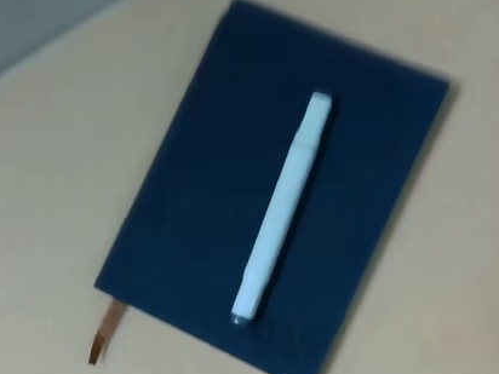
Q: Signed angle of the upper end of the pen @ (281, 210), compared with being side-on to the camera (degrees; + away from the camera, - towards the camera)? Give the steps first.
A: Ends: upper (324, 94); lower (238, 325)
Axis, lower to upper (right, down, forward): x=0.35, y=-0.92, z=0.16
Result: 9
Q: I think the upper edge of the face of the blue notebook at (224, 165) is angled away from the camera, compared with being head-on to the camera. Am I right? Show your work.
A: Normal (right, down, forward): x=-0.17, y=-0.23, z=-0.96
Result: yes
